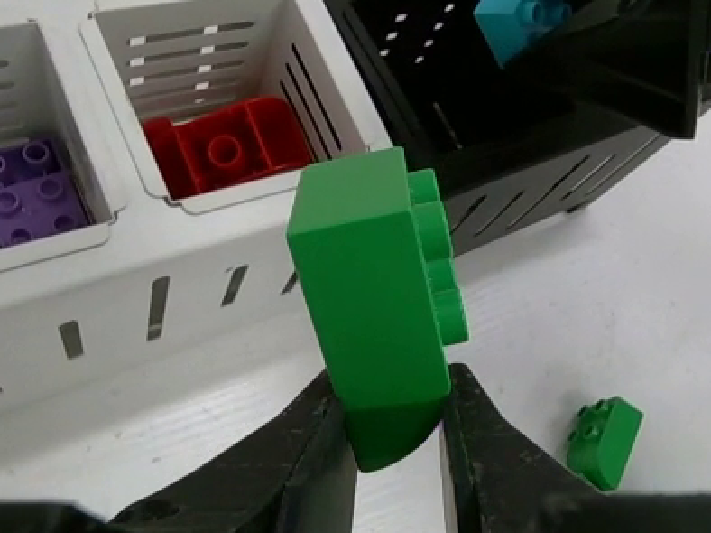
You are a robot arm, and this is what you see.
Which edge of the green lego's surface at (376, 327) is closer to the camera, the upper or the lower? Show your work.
Normal (right, down, forward): x=-0.07, y=0.44, z=-0.89
Result: the upper edge
